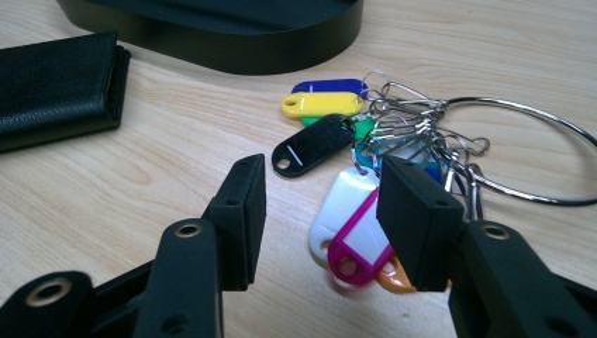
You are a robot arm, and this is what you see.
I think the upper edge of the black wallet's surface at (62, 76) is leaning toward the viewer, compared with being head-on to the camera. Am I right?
no
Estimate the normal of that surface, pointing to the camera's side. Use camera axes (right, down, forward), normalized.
[-0.05, -0.60, -0.80]
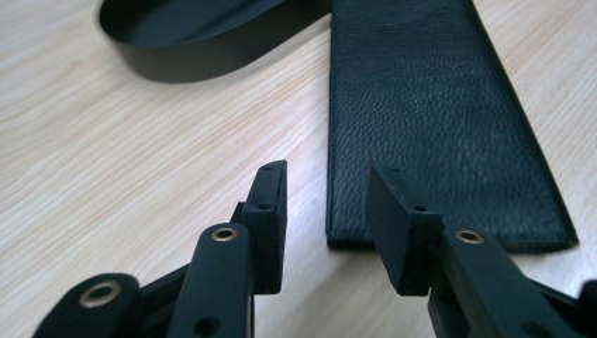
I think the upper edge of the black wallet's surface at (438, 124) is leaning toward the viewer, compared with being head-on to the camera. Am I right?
no
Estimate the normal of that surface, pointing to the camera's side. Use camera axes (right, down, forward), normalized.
[-0.16, -0.50, -0.85]
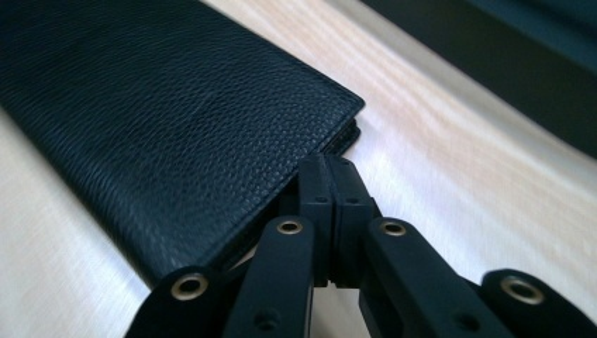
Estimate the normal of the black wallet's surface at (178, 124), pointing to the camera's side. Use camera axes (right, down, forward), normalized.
[-0.03, -0.43, -0.90]
